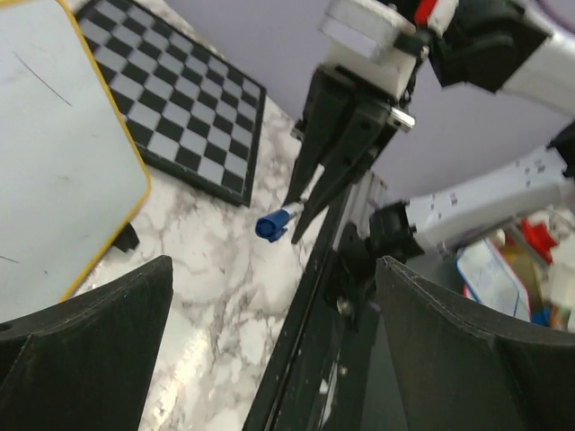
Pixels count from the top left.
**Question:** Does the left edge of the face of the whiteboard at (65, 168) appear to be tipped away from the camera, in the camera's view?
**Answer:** no

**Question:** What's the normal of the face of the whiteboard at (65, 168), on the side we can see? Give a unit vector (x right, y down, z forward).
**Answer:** (0.97, 0.03, -0.25)

